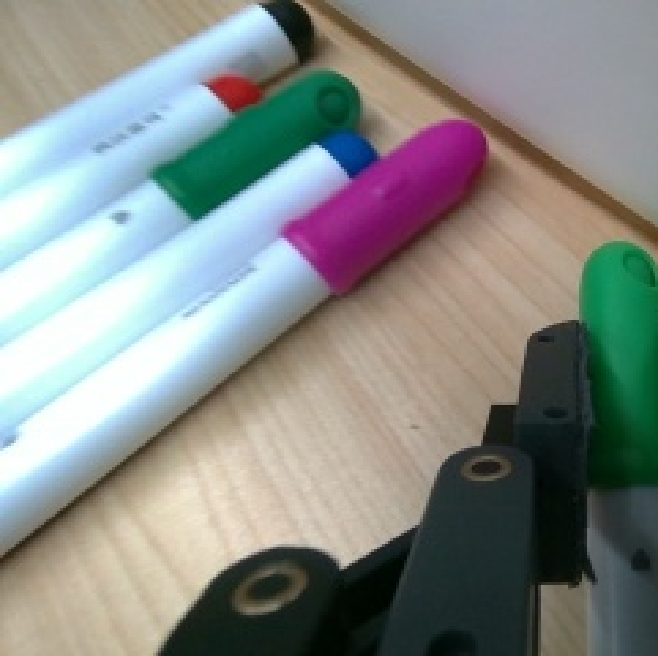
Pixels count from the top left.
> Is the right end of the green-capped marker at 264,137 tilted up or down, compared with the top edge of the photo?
up
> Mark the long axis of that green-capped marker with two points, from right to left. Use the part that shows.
350,81 and 171,197
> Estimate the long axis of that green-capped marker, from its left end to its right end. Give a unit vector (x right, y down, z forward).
x=0.75, y=-0.65, z=0.05
